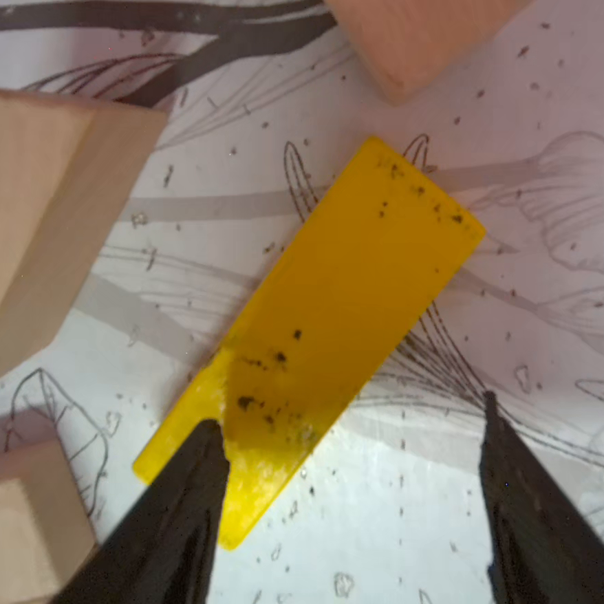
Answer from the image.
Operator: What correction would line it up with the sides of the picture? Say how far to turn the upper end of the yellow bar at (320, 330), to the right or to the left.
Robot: turn it 34° to the left
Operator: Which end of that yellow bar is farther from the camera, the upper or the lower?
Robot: the lower end
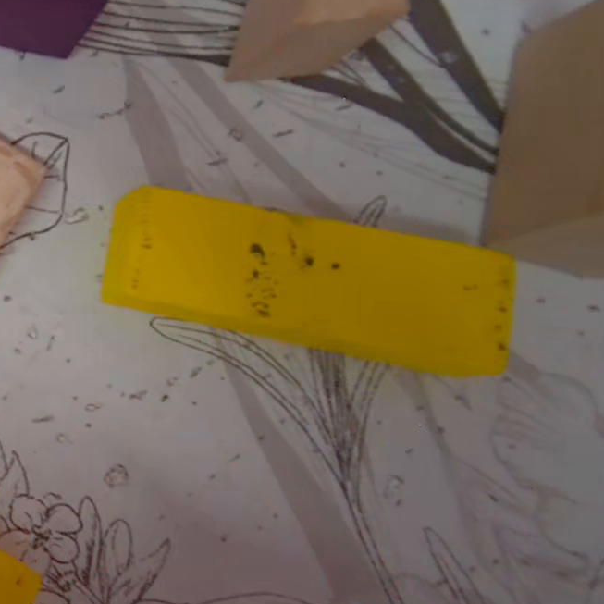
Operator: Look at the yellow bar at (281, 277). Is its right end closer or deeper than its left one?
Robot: deeper
